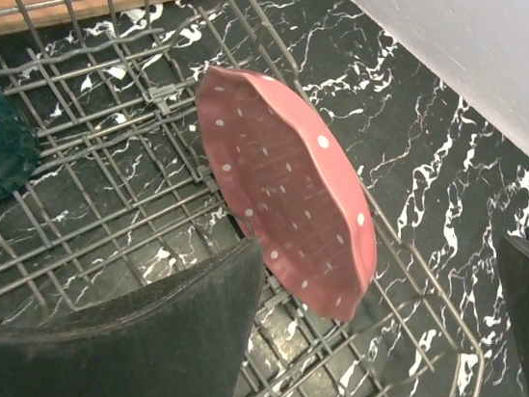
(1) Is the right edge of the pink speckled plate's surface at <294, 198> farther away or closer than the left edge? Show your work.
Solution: Normal (right, down, forward): [-0.84, 0.45, -0.31]
Result: Closer
